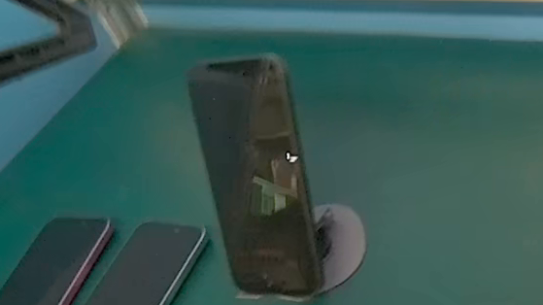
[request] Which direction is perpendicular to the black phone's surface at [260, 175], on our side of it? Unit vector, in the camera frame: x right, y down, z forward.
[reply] (-0.46, 0.27, -0.85)
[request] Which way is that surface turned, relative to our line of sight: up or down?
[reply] down
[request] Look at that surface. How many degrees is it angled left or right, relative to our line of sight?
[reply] 30 degrees left
